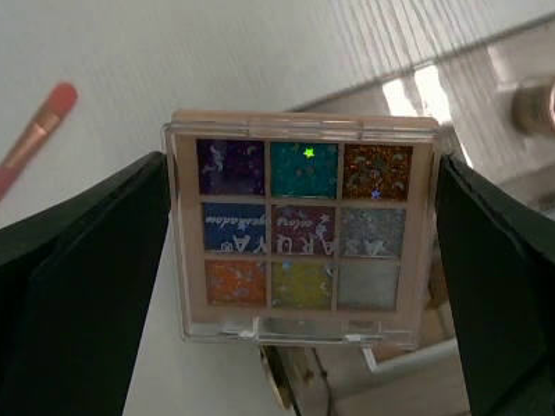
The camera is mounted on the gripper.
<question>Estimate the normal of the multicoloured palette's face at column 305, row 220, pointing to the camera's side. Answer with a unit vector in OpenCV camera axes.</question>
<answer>[-0.08, 0.55, -0.83]</answer>
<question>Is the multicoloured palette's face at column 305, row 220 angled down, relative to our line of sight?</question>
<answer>yes</answer>
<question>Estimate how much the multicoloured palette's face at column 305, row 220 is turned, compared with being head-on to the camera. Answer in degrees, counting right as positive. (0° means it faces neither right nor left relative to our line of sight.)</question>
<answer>-3</answer>
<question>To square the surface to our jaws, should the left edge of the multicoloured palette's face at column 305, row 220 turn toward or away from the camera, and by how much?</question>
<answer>0 degrees</answer>
